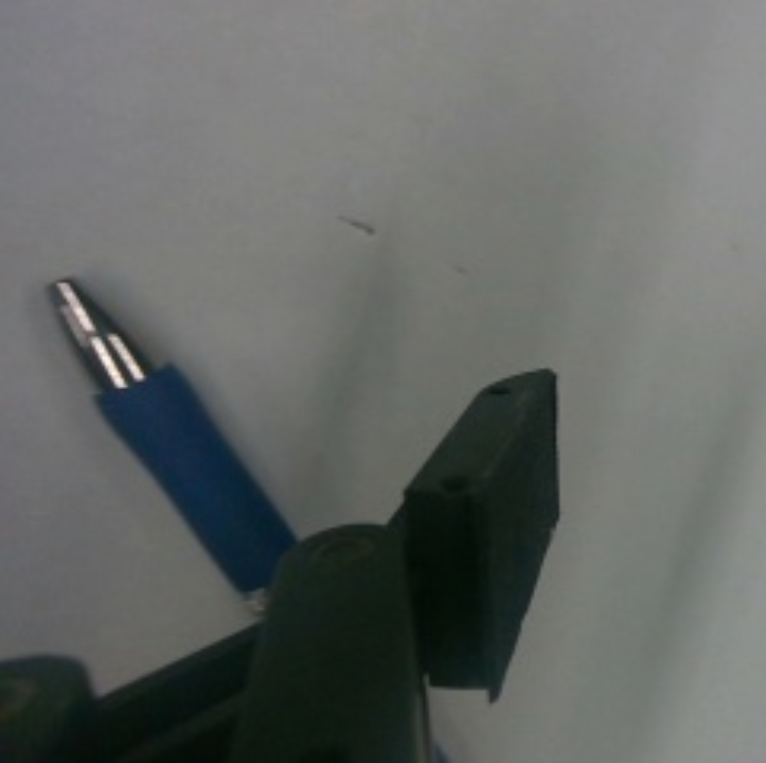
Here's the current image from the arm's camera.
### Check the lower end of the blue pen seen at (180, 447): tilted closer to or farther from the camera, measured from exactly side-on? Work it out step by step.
Ends: lower (285, 593); upper (60, 281)
Axis, upper to lower (right, down, forward): (0.46, 0.87, 0.18)
Result: Farther.

